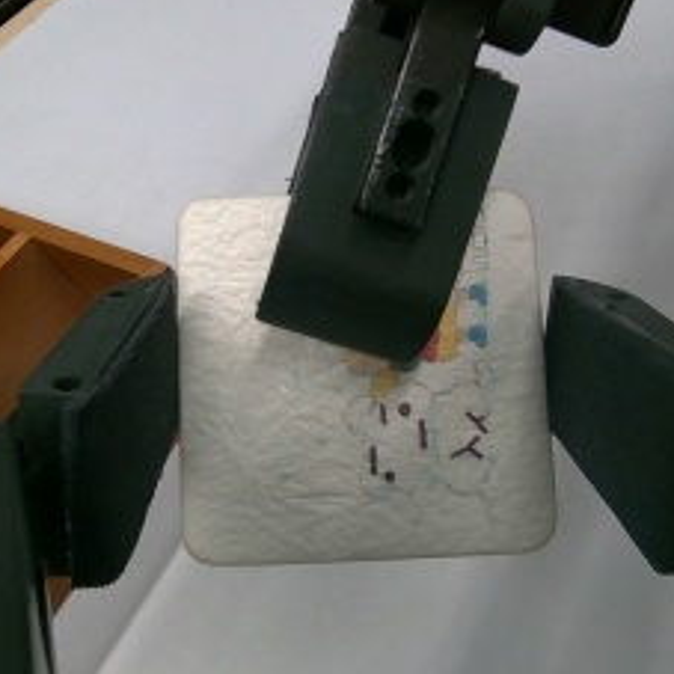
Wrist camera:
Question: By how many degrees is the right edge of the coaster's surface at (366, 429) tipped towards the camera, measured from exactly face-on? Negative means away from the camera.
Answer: -3

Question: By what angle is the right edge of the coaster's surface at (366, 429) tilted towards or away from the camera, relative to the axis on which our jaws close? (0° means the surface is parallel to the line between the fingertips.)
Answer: 1 degree towards

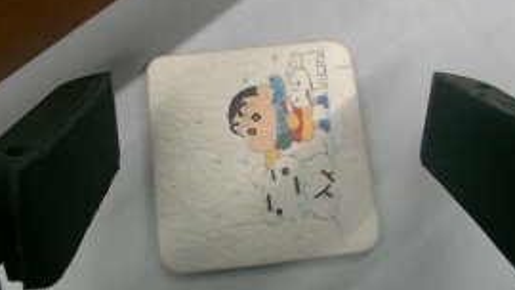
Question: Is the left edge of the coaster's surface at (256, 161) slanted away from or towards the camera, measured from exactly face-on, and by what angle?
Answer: 3 degrees towards

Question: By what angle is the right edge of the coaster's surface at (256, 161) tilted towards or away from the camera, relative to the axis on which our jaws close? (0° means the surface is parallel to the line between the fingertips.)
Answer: 1 degree away

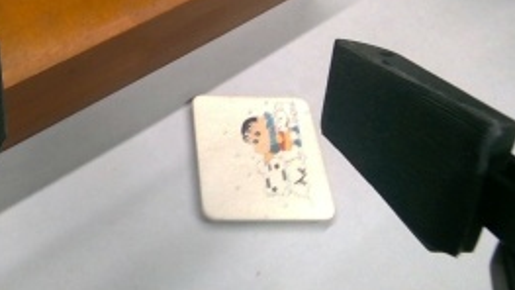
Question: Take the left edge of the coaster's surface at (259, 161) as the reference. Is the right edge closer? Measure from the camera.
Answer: nope

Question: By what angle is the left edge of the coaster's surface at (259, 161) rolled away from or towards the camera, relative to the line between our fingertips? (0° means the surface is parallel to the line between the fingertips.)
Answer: 5 degrees towards

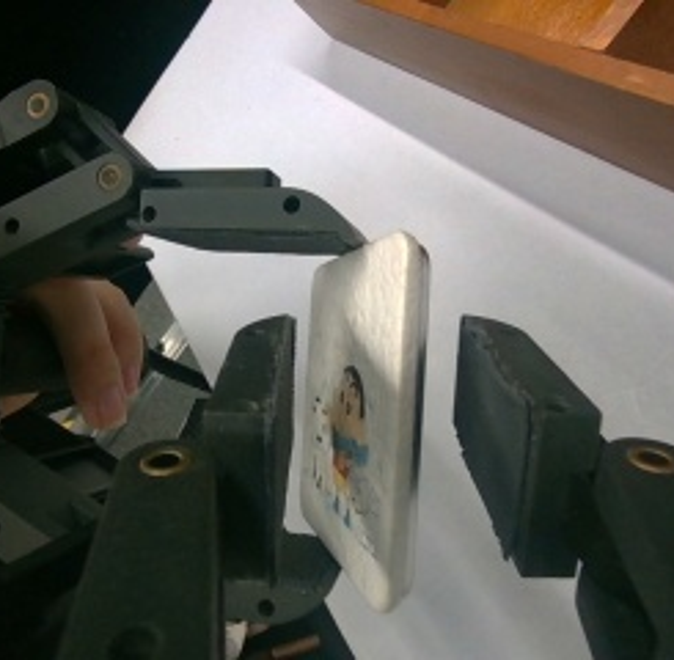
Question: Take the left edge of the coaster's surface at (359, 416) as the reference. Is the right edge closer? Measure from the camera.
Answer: yep

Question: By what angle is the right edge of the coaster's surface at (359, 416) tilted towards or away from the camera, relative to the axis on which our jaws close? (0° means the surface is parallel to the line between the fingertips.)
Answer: 70 degrees towards

